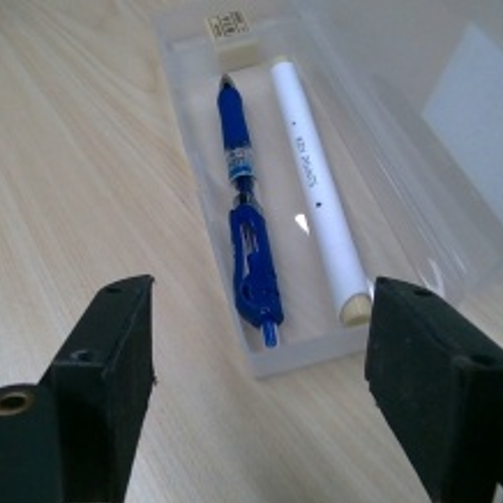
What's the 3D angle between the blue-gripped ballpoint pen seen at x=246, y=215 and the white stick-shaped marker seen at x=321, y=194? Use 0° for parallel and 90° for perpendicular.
2°

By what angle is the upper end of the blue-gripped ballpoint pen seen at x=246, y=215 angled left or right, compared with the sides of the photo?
8° left

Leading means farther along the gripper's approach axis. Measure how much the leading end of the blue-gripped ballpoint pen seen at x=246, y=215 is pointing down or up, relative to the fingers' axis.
37° up

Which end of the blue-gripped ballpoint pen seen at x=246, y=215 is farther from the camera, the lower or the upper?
upper

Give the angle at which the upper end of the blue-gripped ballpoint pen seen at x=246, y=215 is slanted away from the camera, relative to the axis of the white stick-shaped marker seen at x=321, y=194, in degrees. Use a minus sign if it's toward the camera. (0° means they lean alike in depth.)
1

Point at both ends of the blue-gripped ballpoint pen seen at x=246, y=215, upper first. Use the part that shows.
x=227, y=76 and x=264, y=348

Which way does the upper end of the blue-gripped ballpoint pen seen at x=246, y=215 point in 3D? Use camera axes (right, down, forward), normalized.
x=-0.11, y=-0.79, z=0.60

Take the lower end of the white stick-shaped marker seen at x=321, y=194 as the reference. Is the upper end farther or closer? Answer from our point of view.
farther

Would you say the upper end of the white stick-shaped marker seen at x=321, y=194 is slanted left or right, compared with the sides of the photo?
left

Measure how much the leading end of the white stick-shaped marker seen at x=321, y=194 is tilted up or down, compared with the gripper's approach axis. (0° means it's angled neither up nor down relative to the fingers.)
38° up

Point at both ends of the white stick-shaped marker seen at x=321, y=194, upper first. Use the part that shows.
x=280, y=58 and x=359, y=323

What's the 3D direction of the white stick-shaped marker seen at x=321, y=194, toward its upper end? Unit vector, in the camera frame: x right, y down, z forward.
x=-0.14, y=-0.79, z=0.59

